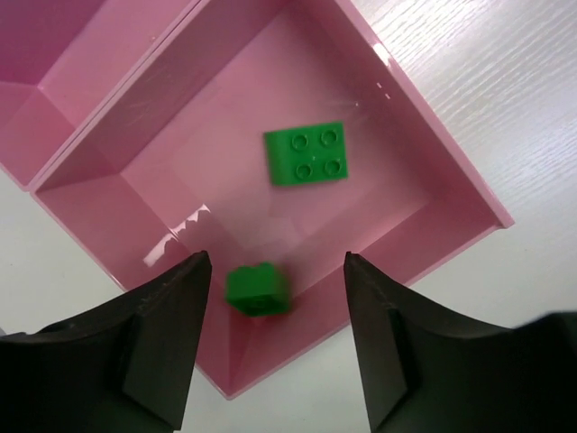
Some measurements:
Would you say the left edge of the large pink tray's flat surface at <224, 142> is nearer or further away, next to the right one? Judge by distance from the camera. Further away.
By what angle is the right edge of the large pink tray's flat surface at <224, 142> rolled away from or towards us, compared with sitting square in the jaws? 8° towards us.
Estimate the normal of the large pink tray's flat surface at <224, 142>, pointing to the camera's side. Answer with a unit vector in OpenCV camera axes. [-0.15, 0.27, -0.95]
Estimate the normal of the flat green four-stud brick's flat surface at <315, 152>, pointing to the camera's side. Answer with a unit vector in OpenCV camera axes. [-0.15, 0.36, -0.92]
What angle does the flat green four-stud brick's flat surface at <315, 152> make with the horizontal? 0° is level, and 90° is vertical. 5°.
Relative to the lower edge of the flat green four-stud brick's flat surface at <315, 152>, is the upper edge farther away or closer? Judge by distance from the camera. Closer.
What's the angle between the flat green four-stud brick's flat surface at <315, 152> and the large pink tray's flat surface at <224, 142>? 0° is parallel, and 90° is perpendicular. 5°.
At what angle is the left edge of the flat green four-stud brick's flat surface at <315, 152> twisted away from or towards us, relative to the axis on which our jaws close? 8° away from us.
